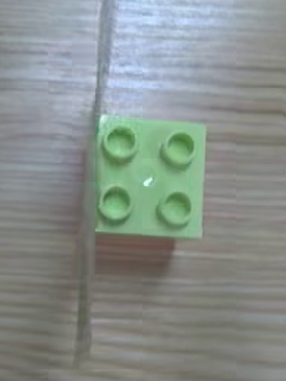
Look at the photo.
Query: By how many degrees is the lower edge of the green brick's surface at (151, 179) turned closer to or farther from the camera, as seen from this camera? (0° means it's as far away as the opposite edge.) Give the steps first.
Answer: Normal (right, down, forward): (0.09, -0.05, -0.99)
Result: closer by 4 degrees
